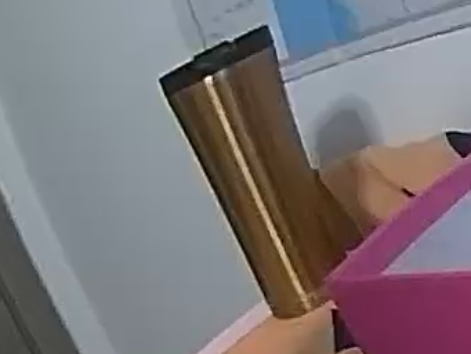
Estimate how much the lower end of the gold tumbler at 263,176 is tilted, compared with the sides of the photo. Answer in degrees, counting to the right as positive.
26
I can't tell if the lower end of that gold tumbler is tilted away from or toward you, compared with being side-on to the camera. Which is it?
Away from me
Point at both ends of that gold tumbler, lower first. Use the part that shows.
327,301 and 205,50
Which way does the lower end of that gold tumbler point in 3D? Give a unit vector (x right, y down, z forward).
[0.47, 0.85, 0.22]
